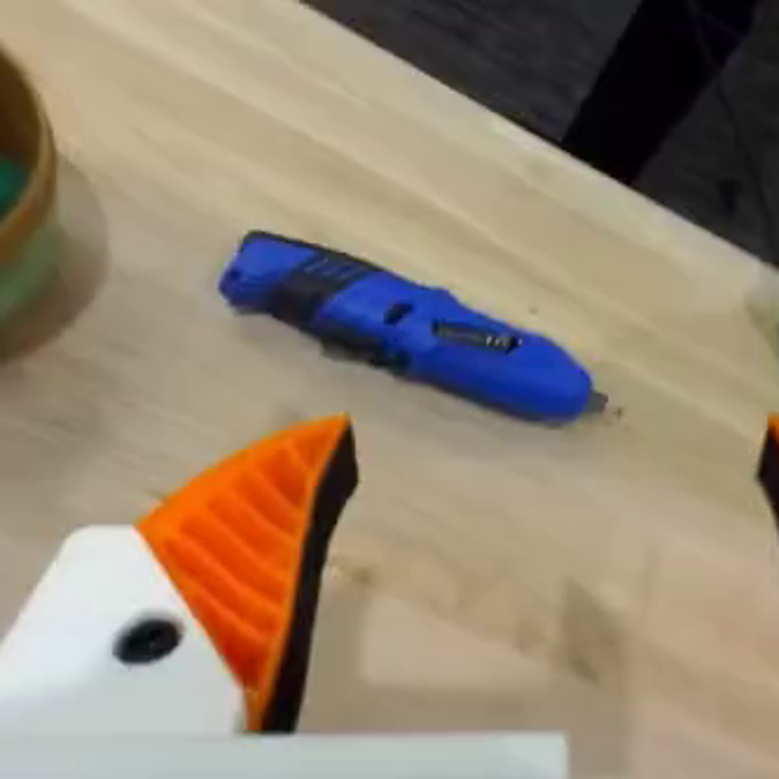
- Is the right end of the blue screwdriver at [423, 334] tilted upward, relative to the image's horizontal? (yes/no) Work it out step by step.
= Ends: right [604, 406]; left [228, 258]
Result: No.
